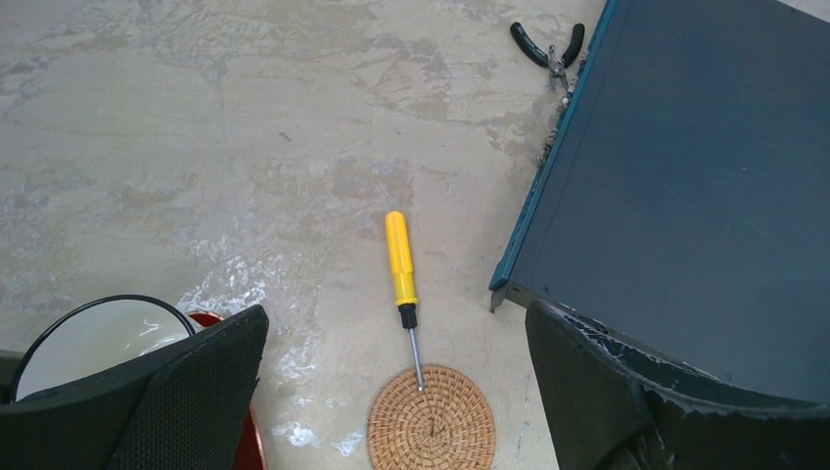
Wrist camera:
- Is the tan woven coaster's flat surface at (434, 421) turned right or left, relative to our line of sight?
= right
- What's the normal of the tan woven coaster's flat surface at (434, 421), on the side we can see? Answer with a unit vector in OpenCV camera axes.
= (0.12, -0.33, -0.94)
